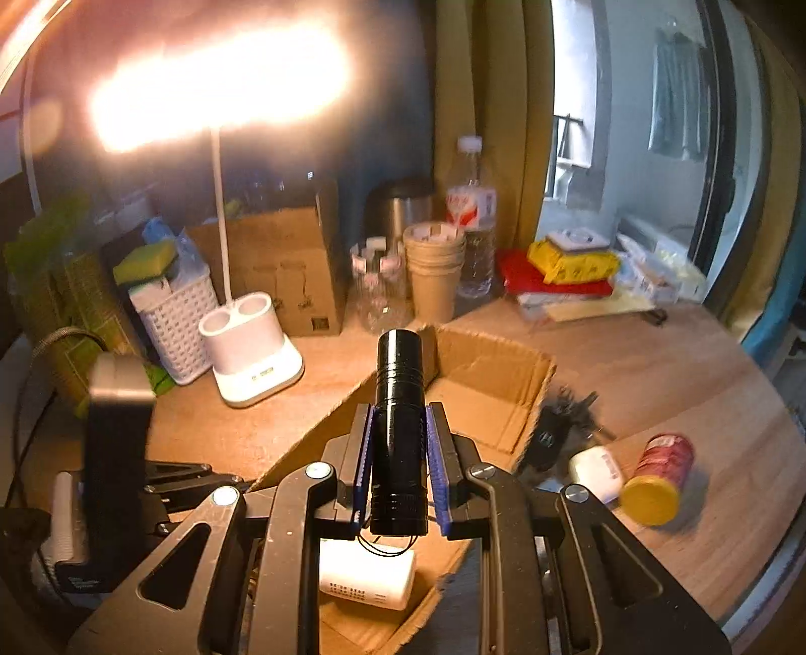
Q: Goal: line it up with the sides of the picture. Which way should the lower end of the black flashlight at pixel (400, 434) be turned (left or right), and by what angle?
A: turn it 1 deg right
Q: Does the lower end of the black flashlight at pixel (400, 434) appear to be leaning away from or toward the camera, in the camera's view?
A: toward
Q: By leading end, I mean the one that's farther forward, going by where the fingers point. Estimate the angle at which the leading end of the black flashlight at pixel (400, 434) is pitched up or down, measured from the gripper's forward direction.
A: 39 deg up
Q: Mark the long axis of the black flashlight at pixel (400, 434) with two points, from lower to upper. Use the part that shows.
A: (398, 538) and (402, 328)
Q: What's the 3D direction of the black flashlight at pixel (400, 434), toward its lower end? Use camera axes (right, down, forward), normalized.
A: x=-0.01, y=0.80, z=-0.60
